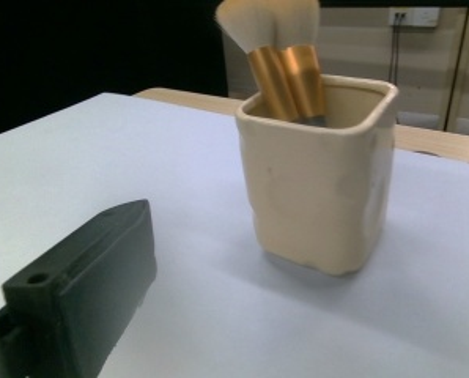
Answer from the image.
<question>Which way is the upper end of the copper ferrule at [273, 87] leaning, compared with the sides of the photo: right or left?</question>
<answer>Left</answer>
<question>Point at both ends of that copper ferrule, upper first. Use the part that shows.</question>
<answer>[258, 48] and [288, 123]</answer>
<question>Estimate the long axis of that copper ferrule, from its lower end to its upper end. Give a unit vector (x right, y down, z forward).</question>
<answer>x=-0.42, y=-0.85, z=-0.32</answer>
